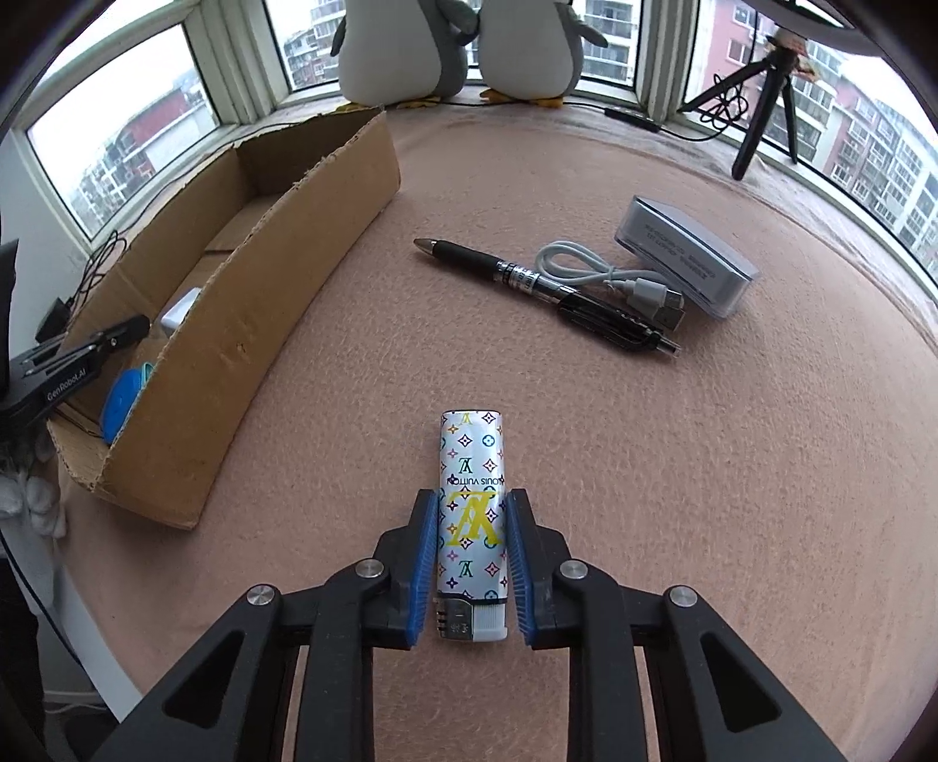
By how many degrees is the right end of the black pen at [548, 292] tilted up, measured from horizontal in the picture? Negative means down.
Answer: -25
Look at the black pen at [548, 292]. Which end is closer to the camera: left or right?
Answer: right
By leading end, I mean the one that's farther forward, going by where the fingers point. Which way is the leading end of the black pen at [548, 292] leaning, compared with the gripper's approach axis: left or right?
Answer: left
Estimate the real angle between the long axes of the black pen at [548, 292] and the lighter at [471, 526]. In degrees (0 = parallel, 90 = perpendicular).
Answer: 57°
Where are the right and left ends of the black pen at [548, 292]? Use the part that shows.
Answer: [676, 358] and [414, 239]
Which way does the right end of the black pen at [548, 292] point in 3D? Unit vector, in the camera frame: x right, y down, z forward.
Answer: [0.84, 0.46, -0.29]
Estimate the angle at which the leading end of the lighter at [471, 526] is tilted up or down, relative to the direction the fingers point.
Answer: 51° up
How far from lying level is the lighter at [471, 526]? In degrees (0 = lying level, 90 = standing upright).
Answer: 2°
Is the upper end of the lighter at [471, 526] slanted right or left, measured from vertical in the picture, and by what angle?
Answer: 1° left
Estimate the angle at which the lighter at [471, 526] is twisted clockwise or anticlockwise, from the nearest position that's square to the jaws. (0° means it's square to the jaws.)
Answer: 1° anticlockwise
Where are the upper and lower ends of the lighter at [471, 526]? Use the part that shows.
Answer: [470, 409] and [472, 641]
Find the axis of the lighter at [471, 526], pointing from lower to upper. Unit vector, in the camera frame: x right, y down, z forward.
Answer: [-0.01, -0.88, 0.47]
